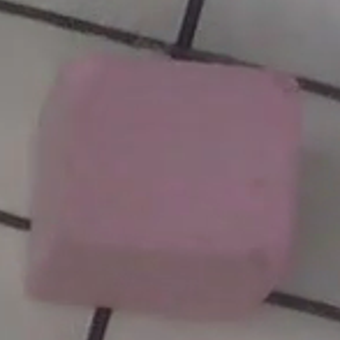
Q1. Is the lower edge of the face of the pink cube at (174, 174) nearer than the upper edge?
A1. Yes.

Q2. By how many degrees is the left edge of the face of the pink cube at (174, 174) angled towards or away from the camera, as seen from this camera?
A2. Towards the camera by 10 degrees.

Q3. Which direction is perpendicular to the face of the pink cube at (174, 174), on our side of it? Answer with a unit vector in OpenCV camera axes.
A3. [0.17, -0.32, -0.93]

